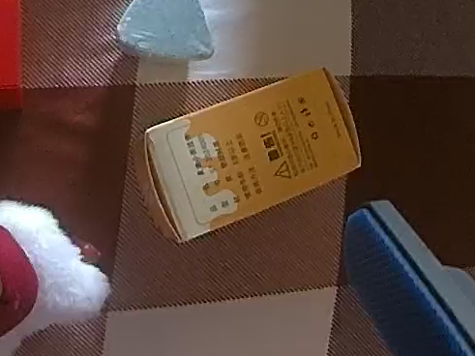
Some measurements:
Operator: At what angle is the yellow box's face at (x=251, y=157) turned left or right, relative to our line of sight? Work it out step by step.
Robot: Normal (right, down, forward): [0.27, -0.07, -0.96]
Result: 17° right.
